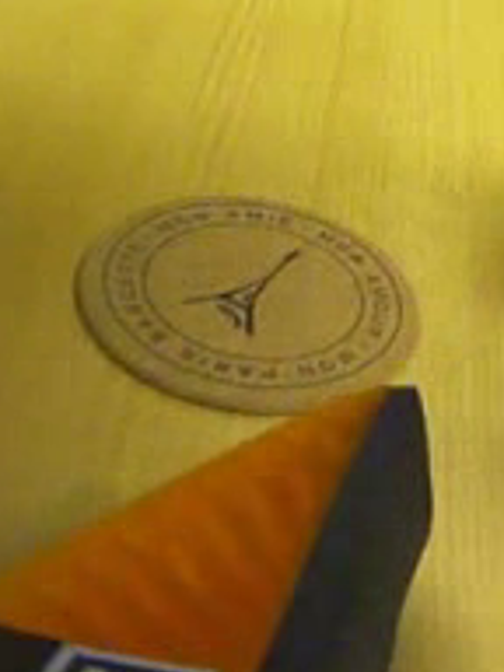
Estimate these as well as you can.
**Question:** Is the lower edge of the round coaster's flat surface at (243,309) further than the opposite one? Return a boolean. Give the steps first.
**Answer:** Normal (right, down, forward): [0.10, -0.67, -0.74]
Result: False

